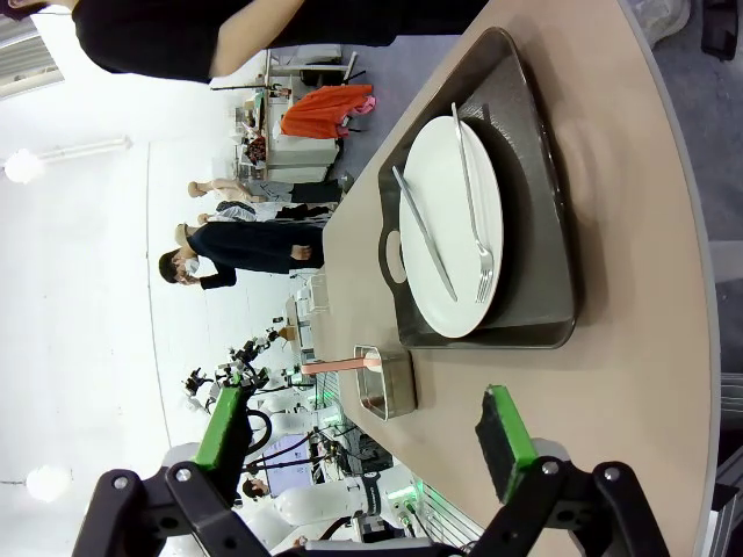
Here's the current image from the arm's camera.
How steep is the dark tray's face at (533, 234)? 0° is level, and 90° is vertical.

5°

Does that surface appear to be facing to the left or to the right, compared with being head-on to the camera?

left

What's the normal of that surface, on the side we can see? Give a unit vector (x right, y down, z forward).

(-0.92, 0.07, -0.38)

